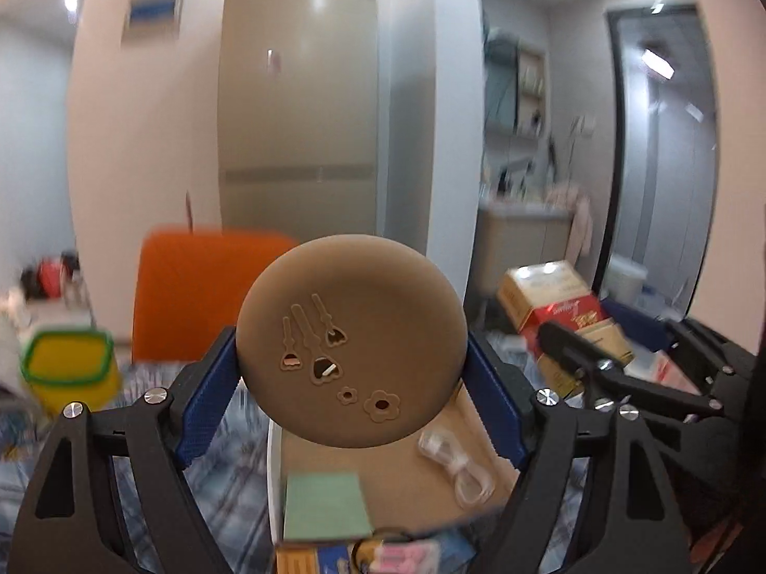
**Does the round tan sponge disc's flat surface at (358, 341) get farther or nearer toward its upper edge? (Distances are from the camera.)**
Nearer.

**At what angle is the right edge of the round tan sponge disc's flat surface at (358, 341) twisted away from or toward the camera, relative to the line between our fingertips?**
Toward the camera by 3°.

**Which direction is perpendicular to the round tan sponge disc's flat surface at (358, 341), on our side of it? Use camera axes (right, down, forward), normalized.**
x=0.07, y=0.13, z=-0.99

